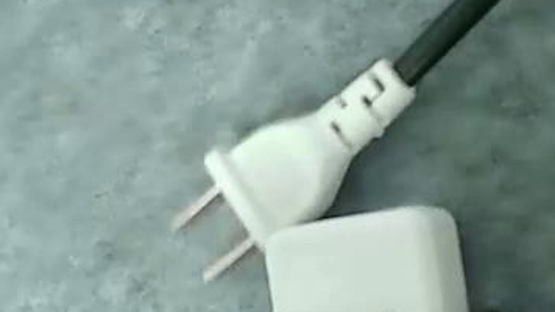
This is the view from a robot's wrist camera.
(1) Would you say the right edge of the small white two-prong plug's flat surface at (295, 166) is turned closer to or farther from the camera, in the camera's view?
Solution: closer
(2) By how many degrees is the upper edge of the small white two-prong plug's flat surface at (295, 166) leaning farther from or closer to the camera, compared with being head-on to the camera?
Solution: farther by 3°
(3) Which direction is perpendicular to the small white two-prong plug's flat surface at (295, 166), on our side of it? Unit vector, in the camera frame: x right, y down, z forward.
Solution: [-0.28, -0.06, -0.96]
